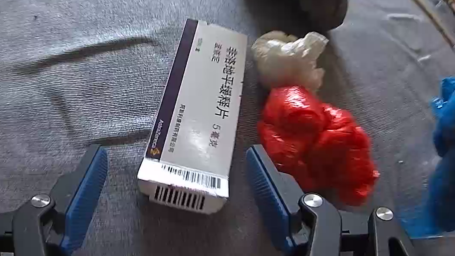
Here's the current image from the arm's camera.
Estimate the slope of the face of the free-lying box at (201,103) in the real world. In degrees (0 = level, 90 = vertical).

3°.

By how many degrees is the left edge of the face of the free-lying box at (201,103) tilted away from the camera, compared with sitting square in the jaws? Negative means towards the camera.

-3

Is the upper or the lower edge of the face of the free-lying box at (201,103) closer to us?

Lower.

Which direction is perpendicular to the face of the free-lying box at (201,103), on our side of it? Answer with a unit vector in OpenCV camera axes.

(0.25, -0.38, -0.89)

